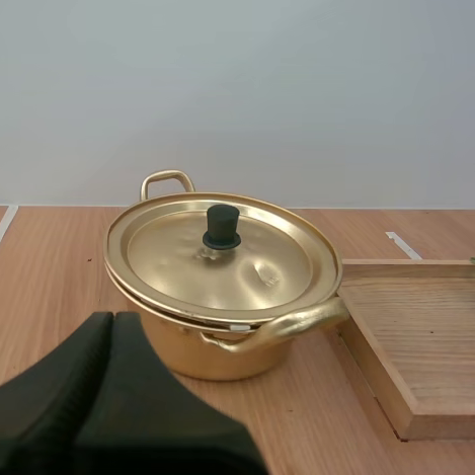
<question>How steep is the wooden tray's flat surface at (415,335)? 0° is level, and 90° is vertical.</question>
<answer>0 degrees</answer>
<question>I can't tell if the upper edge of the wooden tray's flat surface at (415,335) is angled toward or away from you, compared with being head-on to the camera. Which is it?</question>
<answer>away</answer>
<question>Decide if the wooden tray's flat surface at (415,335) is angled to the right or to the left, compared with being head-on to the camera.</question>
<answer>right</answer>
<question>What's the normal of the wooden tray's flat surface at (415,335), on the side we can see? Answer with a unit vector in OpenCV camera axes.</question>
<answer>[0.13, -0.85, -0.51]</answer>
